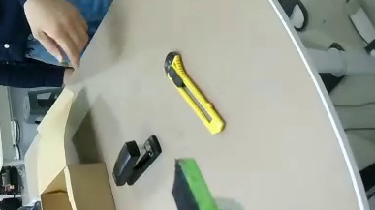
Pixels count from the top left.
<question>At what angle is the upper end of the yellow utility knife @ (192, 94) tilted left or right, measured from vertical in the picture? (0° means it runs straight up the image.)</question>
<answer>Left by 37°</answer>
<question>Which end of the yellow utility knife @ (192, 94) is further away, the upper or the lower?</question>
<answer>The upper end</answer>
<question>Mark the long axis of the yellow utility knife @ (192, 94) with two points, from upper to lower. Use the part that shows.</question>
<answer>(163, 57) and (220, 131)</answer>
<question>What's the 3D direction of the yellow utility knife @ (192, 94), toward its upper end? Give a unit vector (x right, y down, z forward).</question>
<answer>x=-0.52, y=-0.70, z=0.48</answer>
